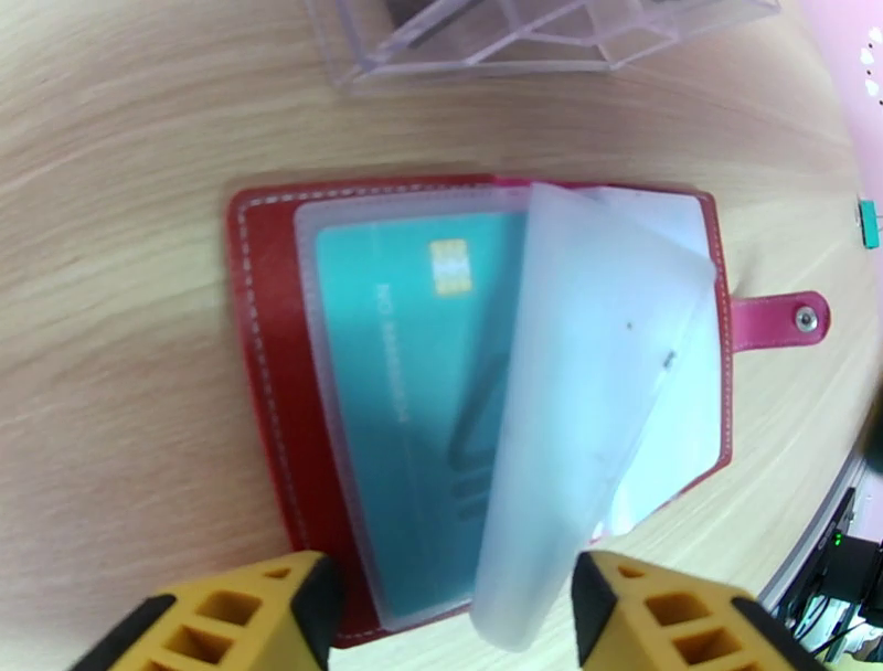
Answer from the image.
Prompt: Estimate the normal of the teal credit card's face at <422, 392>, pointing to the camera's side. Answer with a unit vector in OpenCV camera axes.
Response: x=0.38, y=0.03, z=-0.92

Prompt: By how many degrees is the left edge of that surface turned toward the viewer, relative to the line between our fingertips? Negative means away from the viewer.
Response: 22

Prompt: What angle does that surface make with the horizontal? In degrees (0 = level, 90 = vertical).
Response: 3 degrees

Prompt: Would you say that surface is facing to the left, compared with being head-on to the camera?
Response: nope

